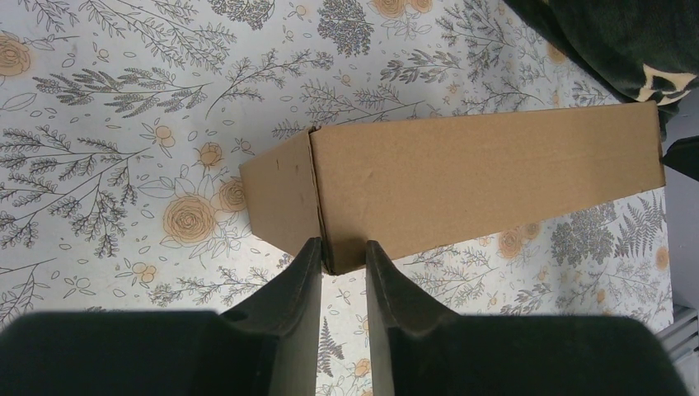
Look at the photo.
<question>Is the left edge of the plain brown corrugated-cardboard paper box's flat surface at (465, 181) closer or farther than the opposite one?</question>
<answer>Closer</answer>
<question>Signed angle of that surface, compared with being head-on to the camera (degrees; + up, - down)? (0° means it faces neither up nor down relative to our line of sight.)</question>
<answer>4</answer>
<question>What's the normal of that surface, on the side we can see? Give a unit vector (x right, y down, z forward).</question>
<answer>(0.40, -0.01, -0.92)</answer>
